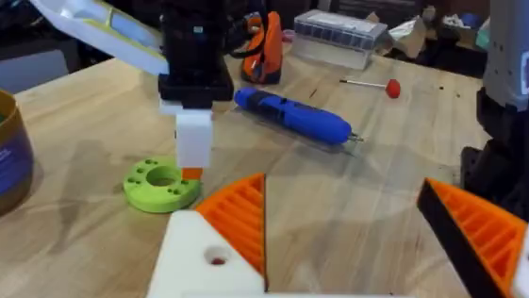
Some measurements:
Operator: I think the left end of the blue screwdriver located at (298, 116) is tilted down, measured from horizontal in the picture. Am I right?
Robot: No.
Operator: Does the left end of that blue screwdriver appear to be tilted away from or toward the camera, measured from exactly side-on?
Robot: Away from the camera.
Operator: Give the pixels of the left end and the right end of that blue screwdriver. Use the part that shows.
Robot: (235, 93) and (362, 140)
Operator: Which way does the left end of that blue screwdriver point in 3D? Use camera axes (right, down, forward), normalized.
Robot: (-0.82, -0.36, 0.44)
